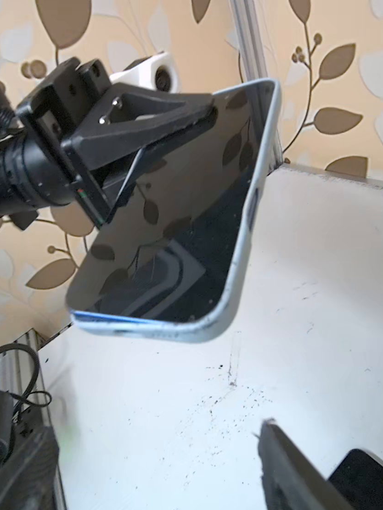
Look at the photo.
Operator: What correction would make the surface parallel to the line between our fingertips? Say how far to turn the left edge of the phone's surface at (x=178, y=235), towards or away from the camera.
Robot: turn it towards the camera by 26 degrees
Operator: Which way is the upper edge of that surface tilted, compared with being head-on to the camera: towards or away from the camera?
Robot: away from the camera
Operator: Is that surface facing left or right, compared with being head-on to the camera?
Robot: left
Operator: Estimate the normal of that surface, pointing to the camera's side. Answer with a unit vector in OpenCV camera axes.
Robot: x=-0.36, y=-0.64, z=-0.68
